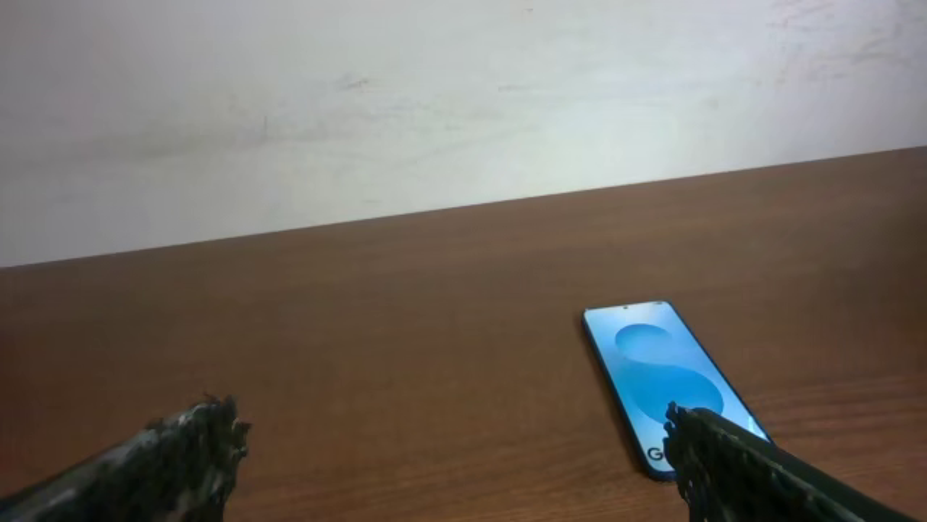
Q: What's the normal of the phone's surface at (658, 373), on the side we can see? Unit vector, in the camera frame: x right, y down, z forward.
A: [-0.13, -0.86, -0.50]
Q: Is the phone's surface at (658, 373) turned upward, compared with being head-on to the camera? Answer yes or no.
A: Yes
